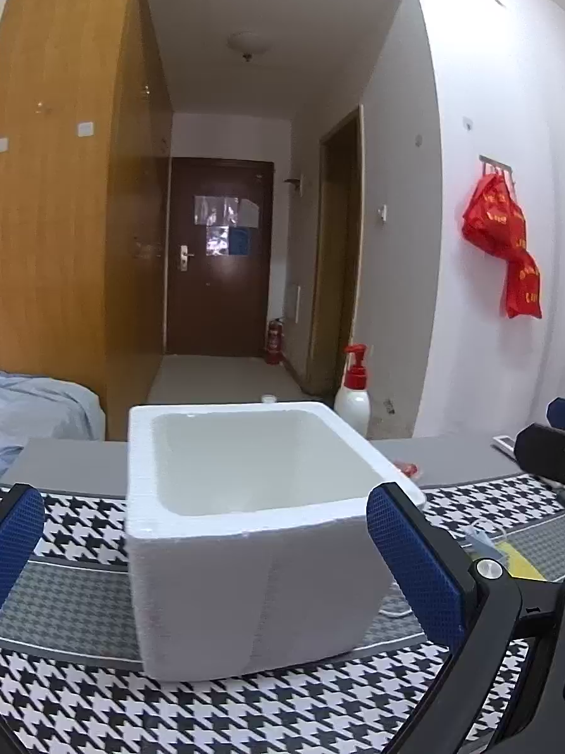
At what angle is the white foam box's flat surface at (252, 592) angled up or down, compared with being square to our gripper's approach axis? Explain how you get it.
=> Normal (right, down, forward): (0.33, 0.30, -0.89)
Fingers: (-0.20, -0.28, 0.94)
Result: 2 degrees down
